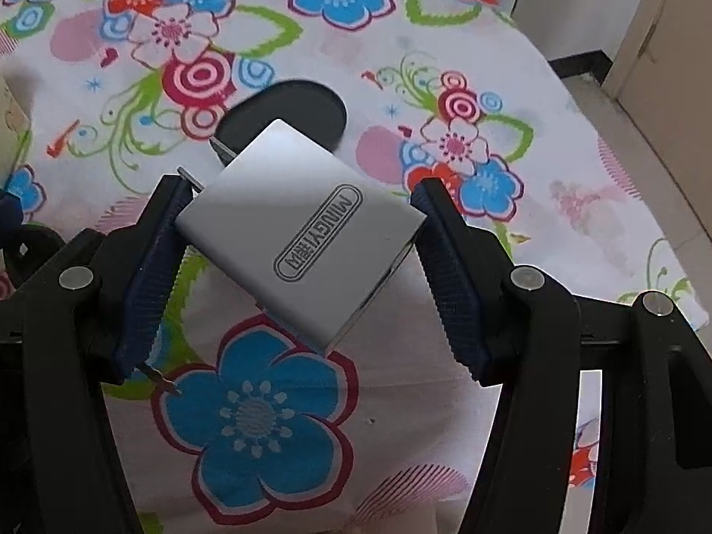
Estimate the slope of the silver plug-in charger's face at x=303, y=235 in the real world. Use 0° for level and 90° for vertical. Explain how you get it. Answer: Normal (right, down, forward): [0.03, -0.28, -0.96]
Up: [0.08, -0.37, -0.93]
Result: 6°
